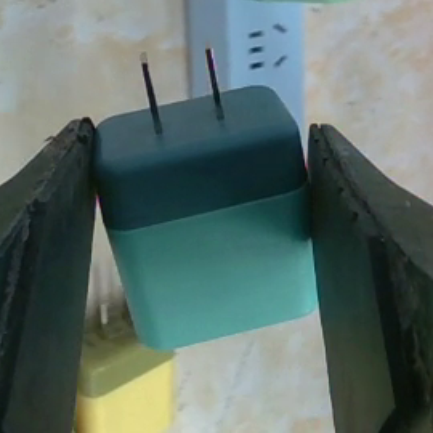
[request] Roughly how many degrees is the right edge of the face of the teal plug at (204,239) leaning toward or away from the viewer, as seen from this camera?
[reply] away from the viewer by 10°
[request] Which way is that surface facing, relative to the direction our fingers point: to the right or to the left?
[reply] to the right
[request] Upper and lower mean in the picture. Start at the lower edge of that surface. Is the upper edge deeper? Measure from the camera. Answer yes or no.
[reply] no
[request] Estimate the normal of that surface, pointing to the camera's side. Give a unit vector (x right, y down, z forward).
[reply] [0.16, 0.54, -0.83]
